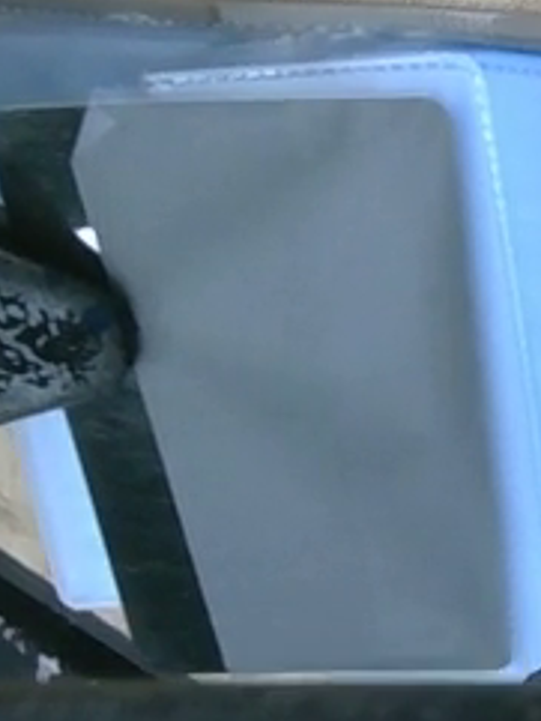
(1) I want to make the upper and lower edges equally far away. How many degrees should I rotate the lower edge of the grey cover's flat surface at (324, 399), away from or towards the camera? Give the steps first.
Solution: Normal (right, down, forward): [-0.30, 0.43, -0.85]
Result: turn it 28 degrees towards the camera
